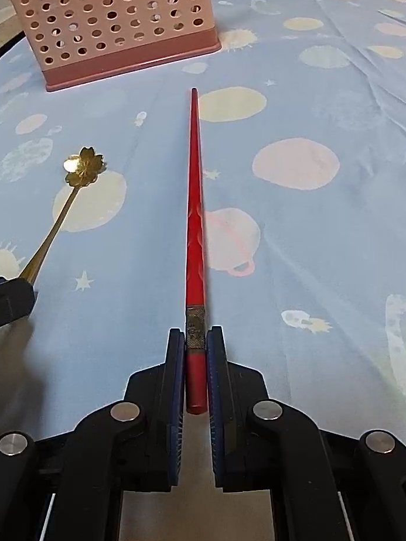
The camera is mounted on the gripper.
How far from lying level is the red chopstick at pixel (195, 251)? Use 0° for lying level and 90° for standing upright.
5°

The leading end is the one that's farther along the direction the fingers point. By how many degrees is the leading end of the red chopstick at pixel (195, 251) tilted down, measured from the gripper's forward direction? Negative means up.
-33

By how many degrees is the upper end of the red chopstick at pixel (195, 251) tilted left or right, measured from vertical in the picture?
0°

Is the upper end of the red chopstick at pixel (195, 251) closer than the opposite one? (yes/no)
no

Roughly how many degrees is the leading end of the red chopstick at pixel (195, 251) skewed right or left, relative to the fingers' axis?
1° left

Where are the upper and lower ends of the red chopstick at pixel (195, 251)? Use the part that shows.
(194, 88) and (197, 415)

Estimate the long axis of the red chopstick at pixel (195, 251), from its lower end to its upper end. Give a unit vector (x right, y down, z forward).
(-0.02, -0.78, 0.63)

